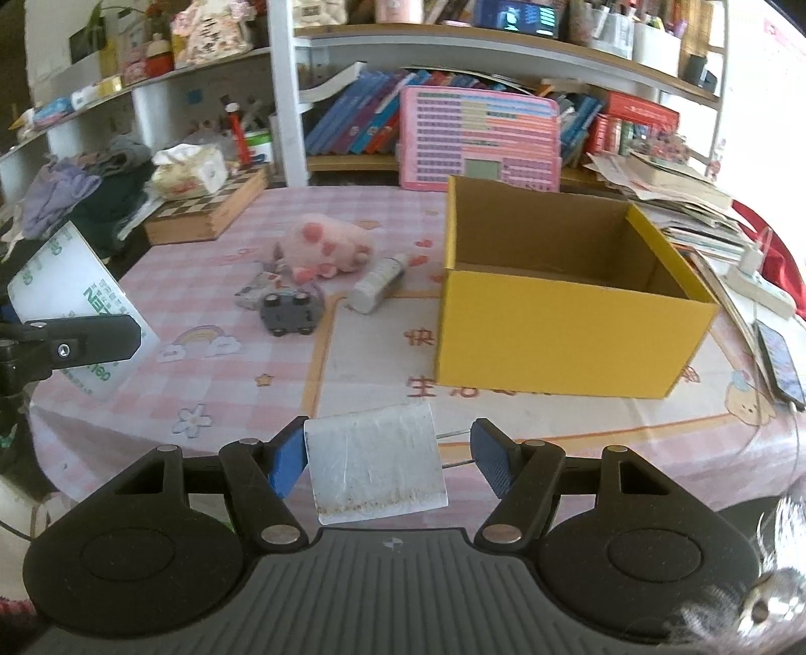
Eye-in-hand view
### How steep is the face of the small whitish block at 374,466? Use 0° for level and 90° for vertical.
26°

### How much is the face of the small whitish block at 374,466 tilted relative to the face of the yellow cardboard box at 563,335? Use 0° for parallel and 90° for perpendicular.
65°

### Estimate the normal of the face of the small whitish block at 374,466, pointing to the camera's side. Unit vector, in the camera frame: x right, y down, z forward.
(0.03, -0.39, -0.92)

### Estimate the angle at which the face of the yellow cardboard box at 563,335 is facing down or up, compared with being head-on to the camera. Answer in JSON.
{"direction": "down", "degrees": 43}

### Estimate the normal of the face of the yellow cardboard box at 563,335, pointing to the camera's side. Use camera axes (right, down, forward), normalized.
(-0.12, 0.66, -0.74)

